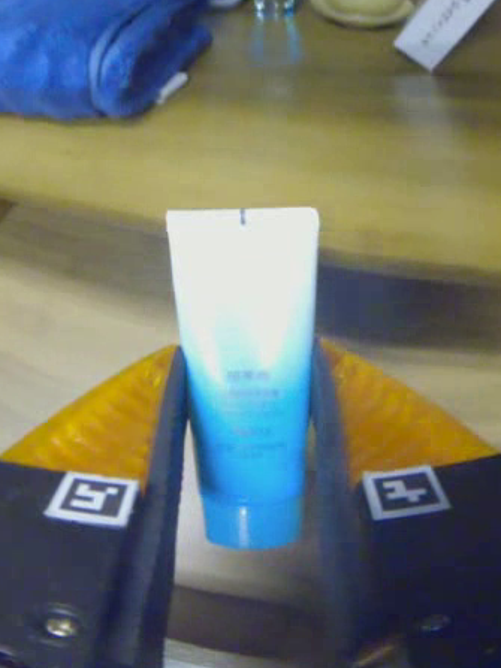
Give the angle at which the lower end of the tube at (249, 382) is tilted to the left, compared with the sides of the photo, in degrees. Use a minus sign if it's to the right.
-3
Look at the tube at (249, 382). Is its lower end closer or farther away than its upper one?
Farther away.
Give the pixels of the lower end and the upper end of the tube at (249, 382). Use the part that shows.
(258, 548) and (241, 209)
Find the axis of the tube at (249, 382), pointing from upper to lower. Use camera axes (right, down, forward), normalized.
[0.04, 0.94, 0.33]
